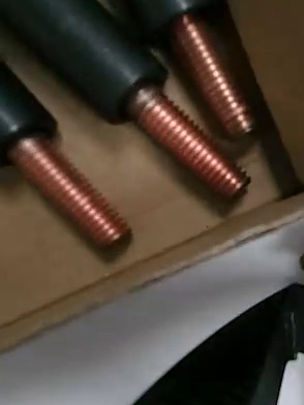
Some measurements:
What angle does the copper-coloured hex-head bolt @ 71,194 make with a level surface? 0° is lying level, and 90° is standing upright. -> 7°
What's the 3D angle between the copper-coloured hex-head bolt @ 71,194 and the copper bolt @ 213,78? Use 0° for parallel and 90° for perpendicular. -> 16°
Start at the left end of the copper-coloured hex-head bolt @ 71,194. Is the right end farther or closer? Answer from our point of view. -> closer
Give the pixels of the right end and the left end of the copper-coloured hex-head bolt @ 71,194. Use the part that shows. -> 121,241 and 17,142
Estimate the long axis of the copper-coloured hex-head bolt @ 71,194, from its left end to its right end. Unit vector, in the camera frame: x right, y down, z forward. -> [0.68, 0.72, -0.11]
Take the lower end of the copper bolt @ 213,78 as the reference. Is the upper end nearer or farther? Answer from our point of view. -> farther
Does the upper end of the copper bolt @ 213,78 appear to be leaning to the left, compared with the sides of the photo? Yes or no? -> yes
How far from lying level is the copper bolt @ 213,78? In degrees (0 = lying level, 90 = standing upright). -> 1°
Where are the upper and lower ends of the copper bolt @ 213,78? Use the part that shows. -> 179,16 and 243,135
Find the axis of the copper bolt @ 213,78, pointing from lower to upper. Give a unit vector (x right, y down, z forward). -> [-0.46, -0.88, 0.14]
